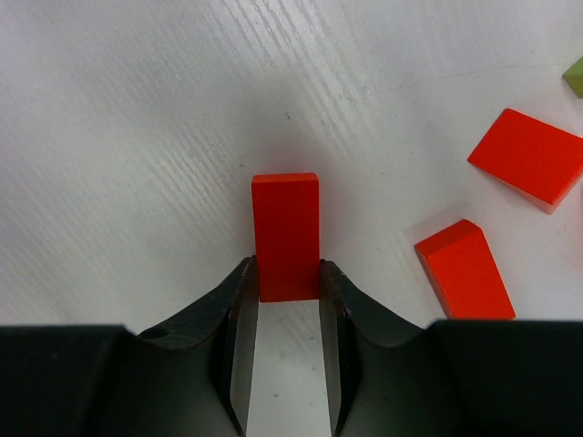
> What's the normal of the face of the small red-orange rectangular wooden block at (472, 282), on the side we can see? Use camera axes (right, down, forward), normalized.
(0.03, 0.33, -0.94)
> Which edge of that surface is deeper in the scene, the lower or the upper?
the lower edge
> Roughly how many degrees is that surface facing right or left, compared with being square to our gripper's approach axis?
right by 3 degrees
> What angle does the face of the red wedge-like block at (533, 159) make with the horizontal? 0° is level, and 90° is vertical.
39 degrees
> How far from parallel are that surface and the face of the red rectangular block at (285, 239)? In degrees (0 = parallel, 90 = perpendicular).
38 degrees
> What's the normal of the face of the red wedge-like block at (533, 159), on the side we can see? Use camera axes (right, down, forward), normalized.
(-0.53, 0.04, -0.85)
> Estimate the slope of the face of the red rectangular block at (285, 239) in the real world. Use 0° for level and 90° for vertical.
2 degrees
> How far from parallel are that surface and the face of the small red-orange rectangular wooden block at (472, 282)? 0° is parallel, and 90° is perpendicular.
3 degrees
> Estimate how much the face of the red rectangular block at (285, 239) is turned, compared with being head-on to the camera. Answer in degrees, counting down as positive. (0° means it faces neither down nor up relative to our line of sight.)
21
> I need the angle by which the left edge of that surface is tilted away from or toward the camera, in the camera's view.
toward the camera by 3 degrees
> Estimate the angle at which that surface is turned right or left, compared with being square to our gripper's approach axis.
right by 5 degrees
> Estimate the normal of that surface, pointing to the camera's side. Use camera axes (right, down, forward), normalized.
(0.07, 0.31, -0.95)
